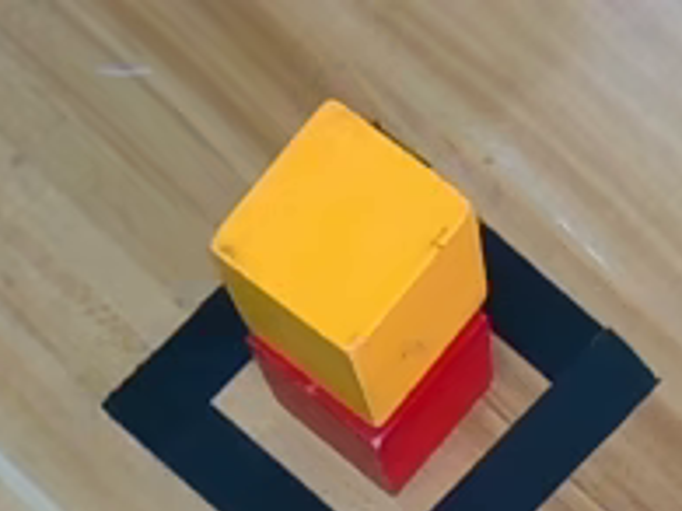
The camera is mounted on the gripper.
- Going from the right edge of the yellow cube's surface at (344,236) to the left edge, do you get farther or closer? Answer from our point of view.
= farther
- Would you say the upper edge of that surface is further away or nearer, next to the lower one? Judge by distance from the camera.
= further away
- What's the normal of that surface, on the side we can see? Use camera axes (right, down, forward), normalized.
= (-0.13, -0.42, -0.90)
